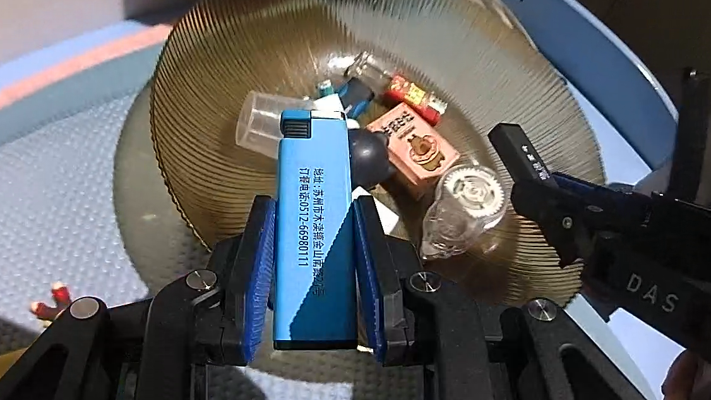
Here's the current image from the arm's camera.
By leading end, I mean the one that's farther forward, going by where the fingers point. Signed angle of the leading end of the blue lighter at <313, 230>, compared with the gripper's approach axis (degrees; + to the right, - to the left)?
0
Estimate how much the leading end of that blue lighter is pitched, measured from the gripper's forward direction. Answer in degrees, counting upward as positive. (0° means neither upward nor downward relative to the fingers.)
35
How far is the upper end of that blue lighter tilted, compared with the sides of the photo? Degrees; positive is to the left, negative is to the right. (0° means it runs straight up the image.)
1
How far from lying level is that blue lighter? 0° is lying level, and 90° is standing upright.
0°.
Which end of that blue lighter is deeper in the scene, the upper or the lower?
Upper.
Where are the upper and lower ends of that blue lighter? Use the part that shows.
<311, 110> and <315, 349>
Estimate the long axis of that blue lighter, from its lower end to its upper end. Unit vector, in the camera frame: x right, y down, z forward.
[-0.07, -0.90, 0.44]
